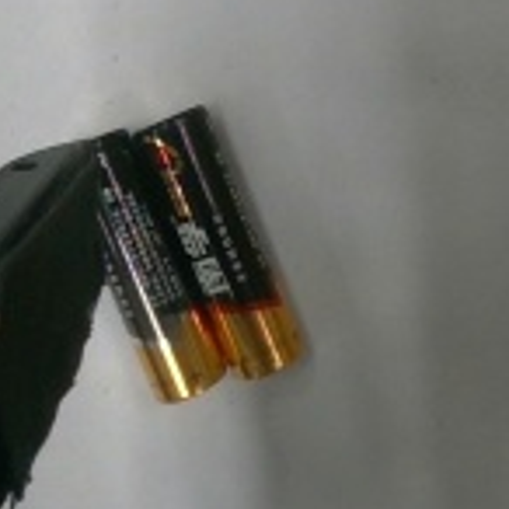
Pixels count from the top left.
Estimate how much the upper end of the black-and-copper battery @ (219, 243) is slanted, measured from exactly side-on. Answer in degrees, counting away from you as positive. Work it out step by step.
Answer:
Ends: upper (168, 118); lower (272, 370)
Axis, lower to upper (right, down, forward): [-0.38, -0.91, -0.14]
Result: -7
